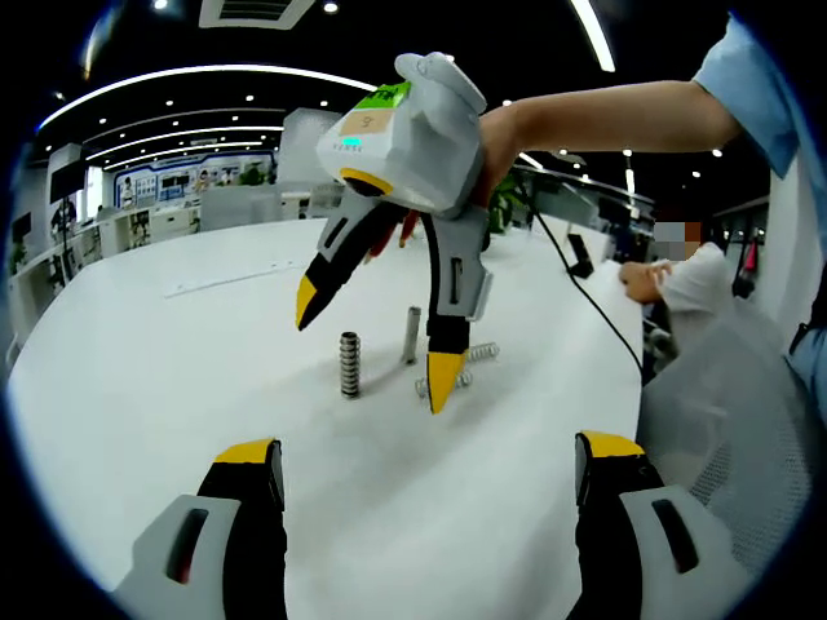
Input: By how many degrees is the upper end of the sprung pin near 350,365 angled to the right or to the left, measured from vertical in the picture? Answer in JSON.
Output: {"direction": "none", "degrees": 0}
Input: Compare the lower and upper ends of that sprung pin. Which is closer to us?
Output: Upper
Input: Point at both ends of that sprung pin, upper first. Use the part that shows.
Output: 350,332 and 350,398
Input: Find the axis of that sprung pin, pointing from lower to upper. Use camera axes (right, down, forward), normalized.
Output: x=0.13, y=-0.90, z=-0.41
